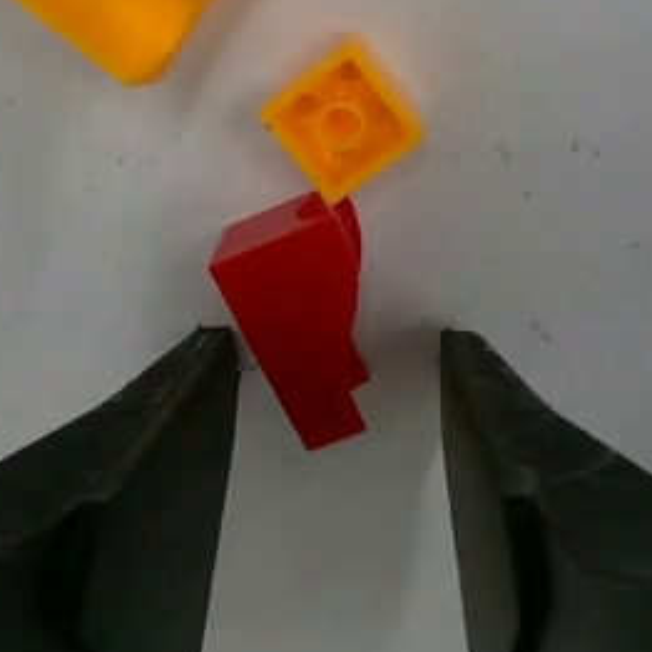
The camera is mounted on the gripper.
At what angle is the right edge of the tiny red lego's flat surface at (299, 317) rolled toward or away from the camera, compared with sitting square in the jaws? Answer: 3 deg away from the camera
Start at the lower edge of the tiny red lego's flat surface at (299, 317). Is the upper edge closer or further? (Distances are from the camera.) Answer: closer
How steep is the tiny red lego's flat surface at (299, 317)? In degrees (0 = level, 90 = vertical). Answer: 5 deg
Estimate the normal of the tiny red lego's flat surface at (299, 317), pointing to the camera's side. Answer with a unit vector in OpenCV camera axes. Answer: [0.01, 0.48, -0.88]
